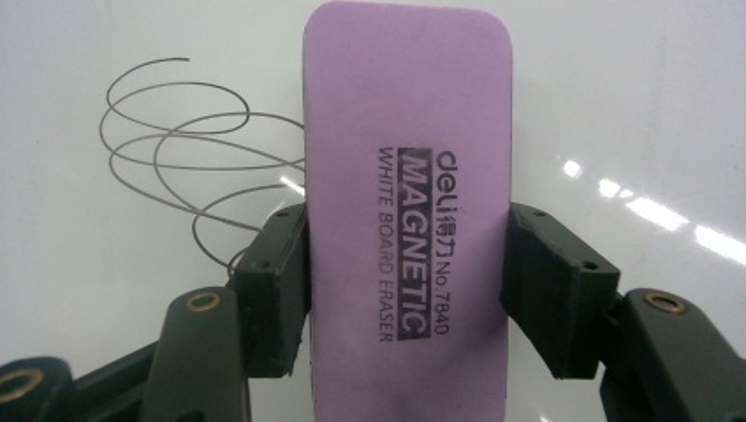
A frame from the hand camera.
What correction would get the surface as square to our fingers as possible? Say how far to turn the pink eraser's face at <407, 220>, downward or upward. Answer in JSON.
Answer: {"turn": "down", "degrees": 15}
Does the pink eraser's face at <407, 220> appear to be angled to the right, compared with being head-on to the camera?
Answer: Yes.
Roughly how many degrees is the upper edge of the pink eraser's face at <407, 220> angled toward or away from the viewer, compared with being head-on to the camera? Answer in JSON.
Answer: {"direction": "toward", "degrees": 4}
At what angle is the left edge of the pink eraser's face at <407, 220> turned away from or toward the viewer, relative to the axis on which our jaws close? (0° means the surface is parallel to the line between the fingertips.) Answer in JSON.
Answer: {"direction": "toward", "degrees": 5}
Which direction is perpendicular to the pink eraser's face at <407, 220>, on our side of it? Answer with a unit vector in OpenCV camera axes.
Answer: [0.10, 0.04, -0.99]
